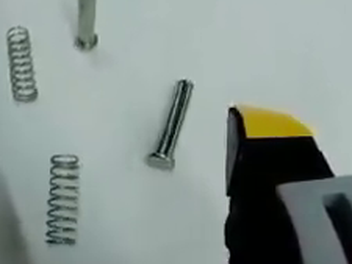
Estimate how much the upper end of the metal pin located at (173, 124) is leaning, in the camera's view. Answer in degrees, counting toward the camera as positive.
-27

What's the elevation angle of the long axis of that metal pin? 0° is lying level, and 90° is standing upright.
1°

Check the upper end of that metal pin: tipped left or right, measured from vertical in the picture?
Right

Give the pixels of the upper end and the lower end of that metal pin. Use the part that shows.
(186, 79) and (158, 168)

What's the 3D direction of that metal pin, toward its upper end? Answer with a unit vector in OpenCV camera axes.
[0.24, -0.87, 0.43]

